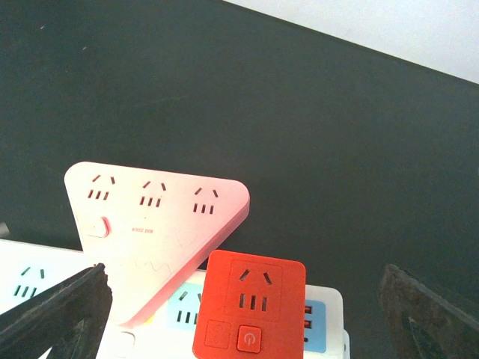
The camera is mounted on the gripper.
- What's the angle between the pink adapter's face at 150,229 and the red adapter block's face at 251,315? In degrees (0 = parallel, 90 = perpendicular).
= 0 degrees.
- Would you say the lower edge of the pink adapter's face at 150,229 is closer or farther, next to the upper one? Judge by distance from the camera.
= Closer.
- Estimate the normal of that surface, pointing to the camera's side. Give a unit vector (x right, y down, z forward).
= [0.05, -0.50, -0.86]
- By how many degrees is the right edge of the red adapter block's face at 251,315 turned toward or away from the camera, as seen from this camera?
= Away by 4 degrees.
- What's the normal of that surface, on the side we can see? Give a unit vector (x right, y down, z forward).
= [0.04, -0.50, -0.86]
